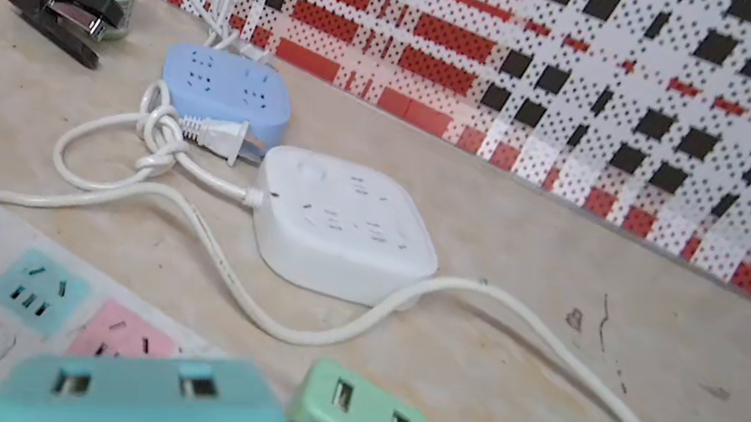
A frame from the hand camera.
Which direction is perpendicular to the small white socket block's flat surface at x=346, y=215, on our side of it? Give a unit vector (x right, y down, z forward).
[0.42, -0.76, -0.50]
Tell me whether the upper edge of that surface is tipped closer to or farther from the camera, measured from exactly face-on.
farther
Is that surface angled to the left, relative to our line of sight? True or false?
false
